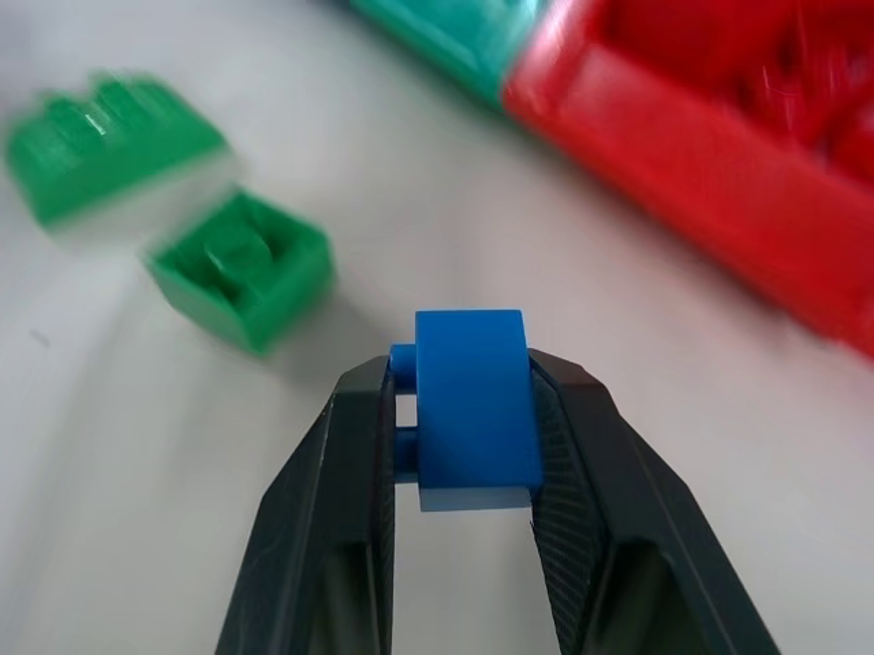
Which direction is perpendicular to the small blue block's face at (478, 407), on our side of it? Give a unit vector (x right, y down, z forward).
(-0.04, -0.55, -0.84)
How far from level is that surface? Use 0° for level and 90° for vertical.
2 degrees
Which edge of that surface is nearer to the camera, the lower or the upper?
lower
